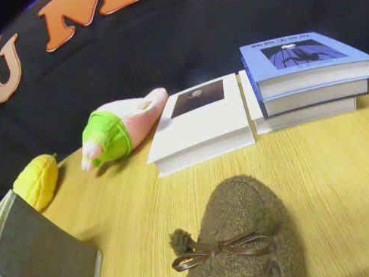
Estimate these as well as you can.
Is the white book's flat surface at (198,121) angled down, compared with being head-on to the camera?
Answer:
no
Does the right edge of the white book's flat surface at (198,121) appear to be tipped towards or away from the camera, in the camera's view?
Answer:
towards
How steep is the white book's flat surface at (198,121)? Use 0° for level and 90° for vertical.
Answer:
2°
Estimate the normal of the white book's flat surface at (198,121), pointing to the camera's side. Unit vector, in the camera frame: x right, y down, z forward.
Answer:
[-0.46, -0.74, -0.49]
